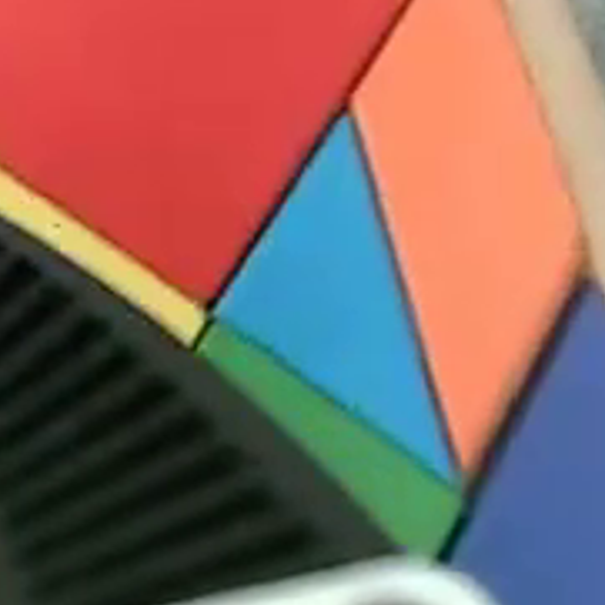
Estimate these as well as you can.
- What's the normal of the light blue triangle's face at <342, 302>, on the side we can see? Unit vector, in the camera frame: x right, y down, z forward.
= (0.27, -0.28, -0.92)
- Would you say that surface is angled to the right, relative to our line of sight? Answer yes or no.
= Yes.
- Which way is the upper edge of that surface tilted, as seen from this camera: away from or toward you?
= Away from me.
